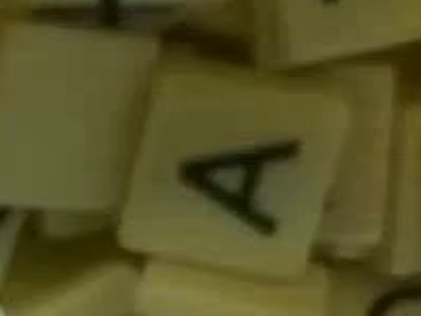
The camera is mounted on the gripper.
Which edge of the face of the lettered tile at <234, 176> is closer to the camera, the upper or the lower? Upper.
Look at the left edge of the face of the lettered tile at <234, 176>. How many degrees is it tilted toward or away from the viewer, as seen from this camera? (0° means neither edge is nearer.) 15° toward.
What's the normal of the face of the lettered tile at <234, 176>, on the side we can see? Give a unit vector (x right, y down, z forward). x=0.24, y=0.19, z=-0.95
